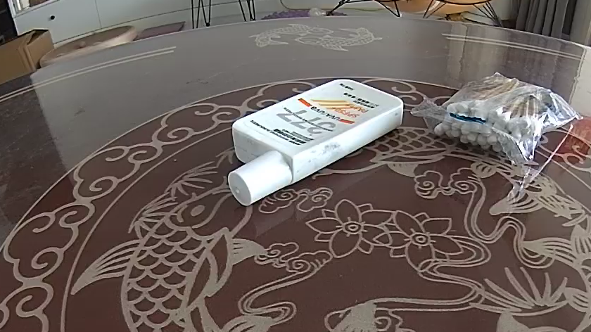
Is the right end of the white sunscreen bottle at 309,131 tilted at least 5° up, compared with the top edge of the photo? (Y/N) Y
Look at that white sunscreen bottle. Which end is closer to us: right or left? The left end
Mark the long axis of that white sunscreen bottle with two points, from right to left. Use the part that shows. 397,92 and 222,176
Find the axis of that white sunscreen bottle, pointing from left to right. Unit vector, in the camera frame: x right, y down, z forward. [0.73, -0.41, 0.55]
